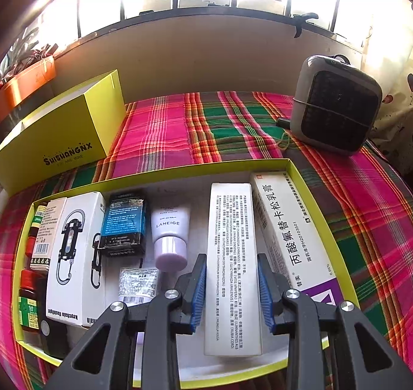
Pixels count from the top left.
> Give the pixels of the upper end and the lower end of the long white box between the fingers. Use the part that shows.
(230, 182) and (235, 356)
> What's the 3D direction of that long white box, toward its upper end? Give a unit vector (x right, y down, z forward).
(0.06, -0.78, 0.62)
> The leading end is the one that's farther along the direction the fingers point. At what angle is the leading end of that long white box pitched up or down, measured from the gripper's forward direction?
41 degrees up.
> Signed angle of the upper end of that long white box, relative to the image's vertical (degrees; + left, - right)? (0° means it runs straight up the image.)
1
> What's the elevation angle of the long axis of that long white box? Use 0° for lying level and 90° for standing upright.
1 degree.
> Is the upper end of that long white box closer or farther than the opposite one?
Farther.
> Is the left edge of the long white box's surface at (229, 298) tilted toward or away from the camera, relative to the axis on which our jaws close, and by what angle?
0 degrees.
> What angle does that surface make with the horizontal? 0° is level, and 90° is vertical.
4 degrees.
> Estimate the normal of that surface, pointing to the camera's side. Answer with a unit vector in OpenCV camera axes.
(-0.09, -0.60, -0.79)
